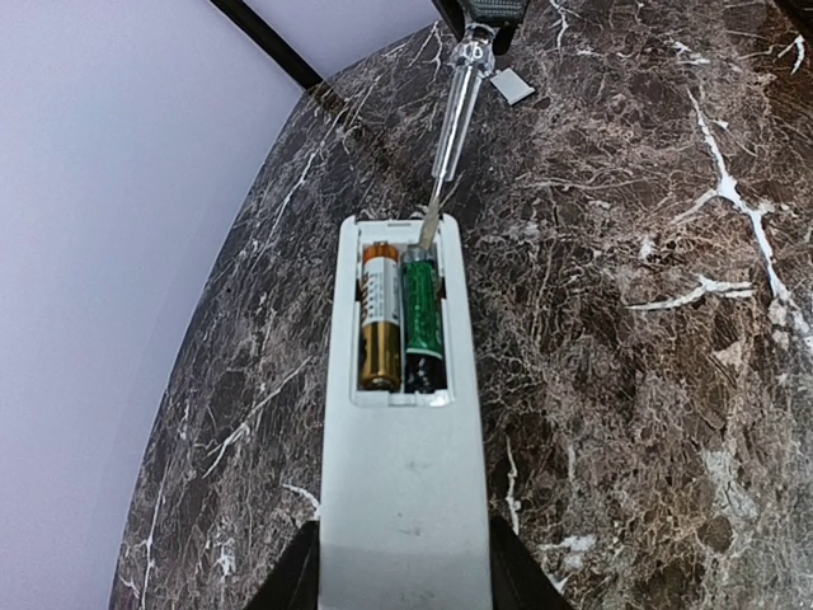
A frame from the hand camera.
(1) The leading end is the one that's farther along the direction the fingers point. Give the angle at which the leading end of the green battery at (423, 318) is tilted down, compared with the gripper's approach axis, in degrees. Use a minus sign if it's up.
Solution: -32
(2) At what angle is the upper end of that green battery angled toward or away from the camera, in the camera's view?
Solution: Away from the camera by 34 degrees
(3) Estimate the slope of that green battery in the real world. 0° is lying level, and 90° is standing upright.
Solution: 1 degree
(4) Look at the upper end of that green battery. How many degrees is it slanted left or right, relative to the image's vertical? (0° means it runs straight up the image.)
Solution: Left by 2 degrees
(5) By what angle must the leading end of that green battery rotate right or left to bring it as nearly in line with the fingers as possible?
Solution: Turn it left by 1 degree
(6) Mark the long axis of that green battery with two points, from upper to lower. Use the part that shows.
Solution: (420, 245) and (426, 392)
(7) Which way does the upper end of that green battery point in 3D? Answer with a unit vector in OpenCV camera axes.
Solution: (-0.01, -0.82, 0.57)
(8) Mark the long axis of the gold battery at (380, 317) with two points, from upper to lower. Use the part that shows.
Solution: (381, 243) and (380, 390)
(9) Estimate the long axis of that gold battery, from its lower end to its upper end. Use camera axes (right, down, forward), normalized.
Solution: (-0.03, -0.83, 0.56)
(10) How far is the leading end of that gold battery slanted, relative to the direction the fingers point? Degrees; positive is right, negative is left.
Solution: -1
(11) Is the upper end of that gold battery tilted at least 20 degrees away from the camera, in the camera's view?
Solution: Yes
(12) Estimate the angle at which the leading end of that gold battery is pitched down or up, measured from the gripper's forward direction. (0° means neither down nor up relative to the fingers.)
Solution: Up by 32 degrees
